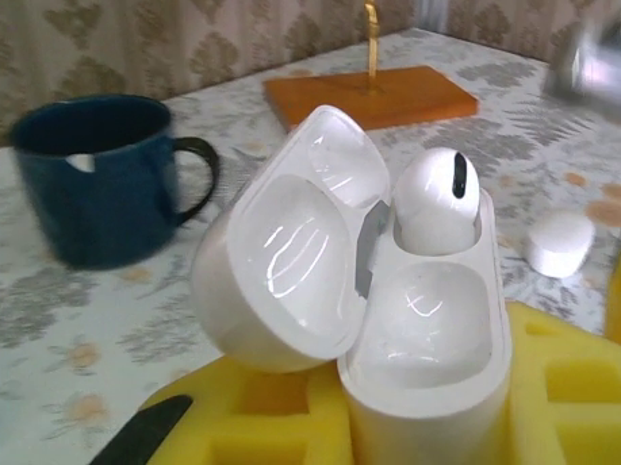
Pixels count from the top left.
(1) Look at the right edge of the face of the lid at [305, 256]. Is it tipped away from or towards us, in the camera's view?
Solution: Away
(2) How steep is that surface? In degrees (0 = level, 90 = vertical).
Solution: 46 degrees
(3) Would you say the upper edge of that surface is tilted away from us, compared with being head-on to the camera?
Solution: Yes
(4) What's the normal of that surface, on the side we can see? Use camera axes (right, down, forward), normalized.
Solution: x=0.69, y=-0.50, z=-0.53
